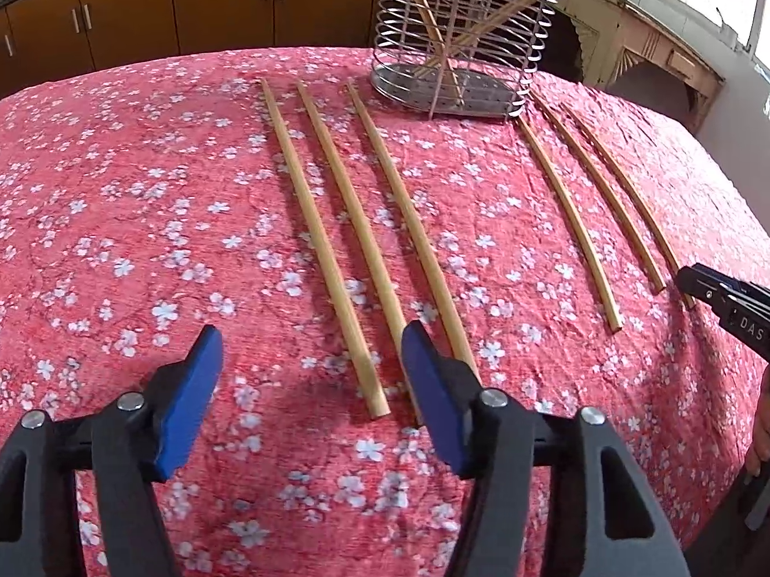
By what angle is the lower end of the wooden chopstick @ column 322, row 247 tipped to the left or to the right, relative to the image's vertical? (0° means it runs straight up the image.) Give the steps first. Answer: Ends: lower column 381, row 416; upper column 263, row 78
Result: 19 deg right.
